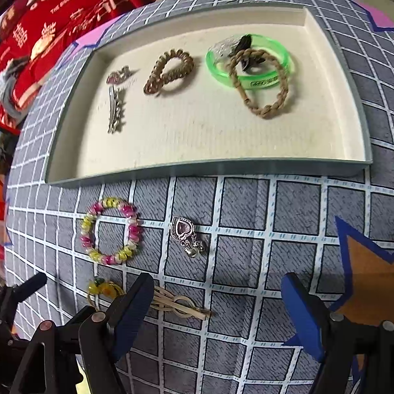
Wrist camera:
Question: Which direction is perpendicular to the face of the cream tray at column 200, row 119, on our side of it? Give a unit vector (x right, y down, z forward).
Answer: x=-0.30, y=-0.17, z=-0.94

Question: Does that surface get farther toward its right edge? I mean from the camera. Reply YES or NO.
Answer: NO

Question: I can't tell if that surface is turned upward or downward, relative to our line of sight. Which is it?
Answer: Up.

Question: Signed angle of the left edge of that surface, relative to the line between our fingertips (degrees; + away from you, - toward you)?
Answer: 12

